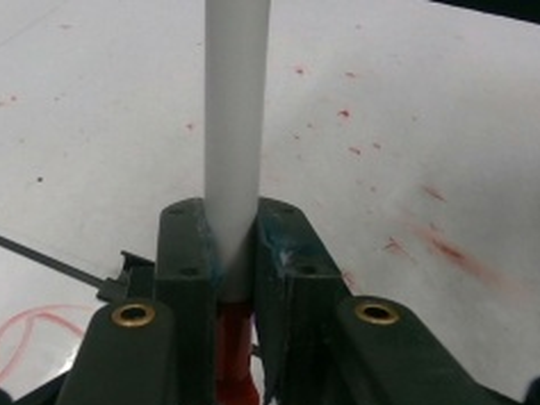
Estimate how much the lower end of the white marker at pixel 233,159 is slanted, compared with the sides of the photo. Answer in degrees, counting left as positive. 0
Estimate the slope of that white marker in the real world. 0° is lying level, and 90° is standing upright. 61 deg.
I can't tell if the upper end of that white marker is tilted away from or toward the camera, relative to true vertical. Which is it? Away.
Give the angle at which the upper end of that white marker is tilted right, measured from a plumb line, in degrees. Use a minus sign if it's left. -10
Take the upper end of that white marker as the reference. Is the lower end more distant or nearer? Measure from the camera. More distant.
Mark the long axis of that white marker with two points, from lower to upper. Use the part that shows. 233,301 and 234,0
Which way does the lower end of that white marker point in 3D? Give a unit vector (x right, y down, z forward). (-0.02, 0.97, 0.25)
